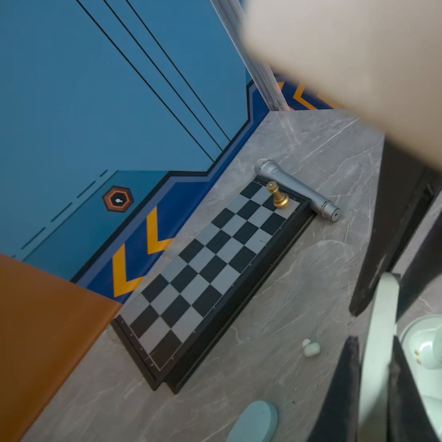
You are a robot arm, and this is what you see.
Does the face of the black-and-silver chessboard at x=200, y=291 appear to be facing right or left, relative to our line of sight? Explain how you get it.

Normal (right, down, forward): x=-0.56, y=-0.58, z=-0.59
Result: left

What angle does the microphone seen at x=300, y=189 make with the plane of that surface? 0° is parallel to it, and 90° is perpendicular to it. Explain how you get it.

Ends: left x=257, y=160; right x=340, y=216
Axis, right to left (right, down, forward): x=-0.46, y=-0.47, z=0.75
Other normal: x=-0.56, y=-0.58, z=-0.59
Result: 5 deg

